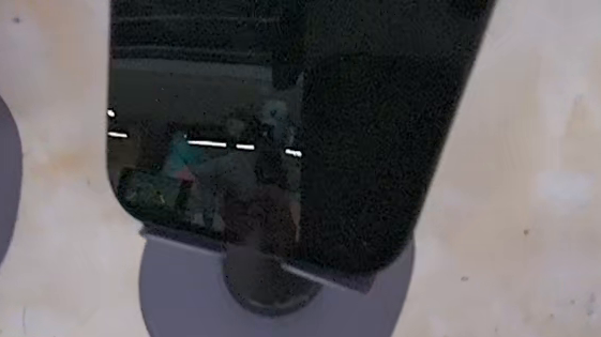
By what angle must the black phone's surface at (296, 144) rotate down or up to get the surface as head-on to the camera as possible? Turn it 19° up
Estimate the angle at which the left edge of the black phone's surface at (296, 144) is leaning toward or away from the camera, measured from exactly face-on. 5° away from the camera
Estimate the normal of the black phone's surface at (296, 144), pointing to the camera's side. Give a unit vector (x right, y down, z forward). (-0.08, 0.35, -0.93)
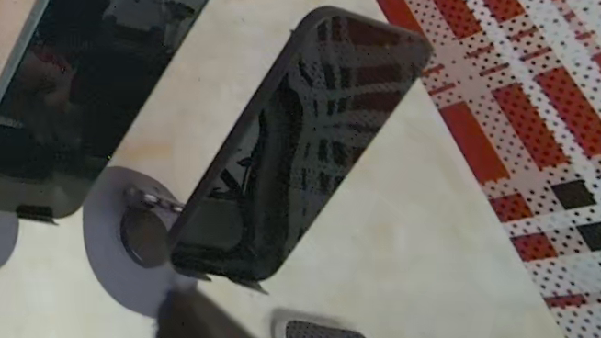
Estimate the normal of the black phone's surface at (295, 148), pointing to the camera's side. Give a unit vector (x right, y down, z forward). (0.58, 0.59, -0.57)
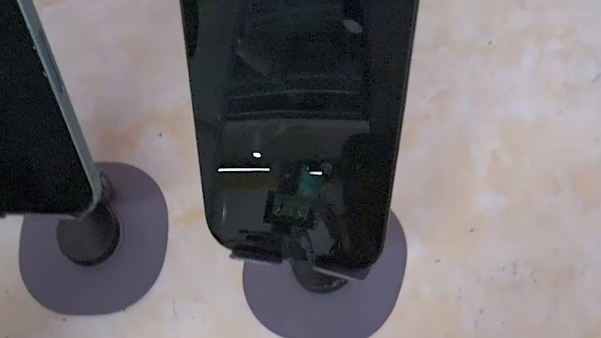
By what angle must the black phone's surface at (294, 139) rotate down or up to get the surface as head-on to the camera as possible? Turn it 18° up
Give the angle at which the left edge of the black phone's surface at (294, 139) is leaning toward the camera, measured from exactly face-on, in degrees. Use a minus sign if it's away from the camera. -11
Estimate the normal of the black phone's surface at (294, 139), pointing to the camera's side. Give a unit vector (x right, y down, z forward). (-0.17, 0.34, -0.92)
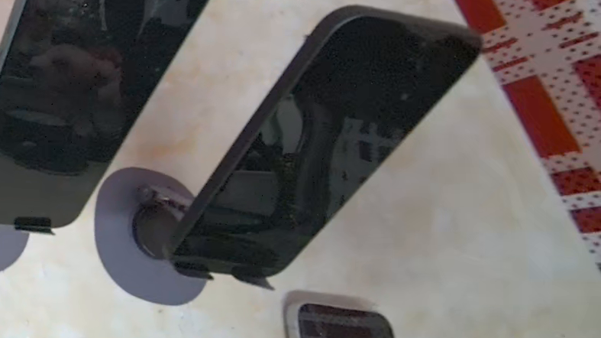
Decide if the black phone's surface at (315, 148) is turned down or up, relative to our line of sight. Down
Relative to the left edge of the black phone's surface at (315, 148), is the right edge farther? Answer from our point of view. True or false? True
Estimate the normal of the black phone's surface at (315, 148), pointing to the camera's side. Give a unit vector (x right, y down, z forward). (0.52, 0.64, -0.56)
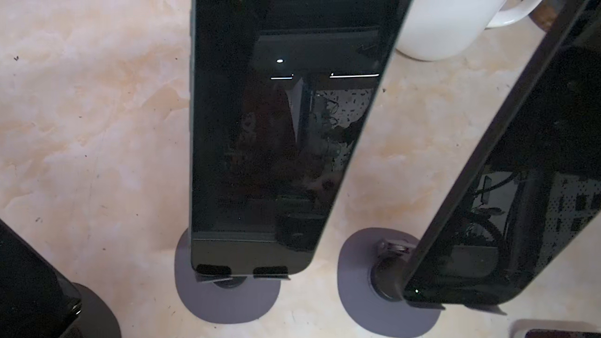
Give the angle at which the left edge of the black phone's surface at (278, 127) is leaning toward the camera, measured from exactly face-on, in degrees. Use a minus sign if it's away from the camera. 14
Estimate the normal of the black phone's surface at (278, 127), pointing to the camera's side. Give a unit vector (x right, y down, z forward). (0.27, 0.51, -0.82)
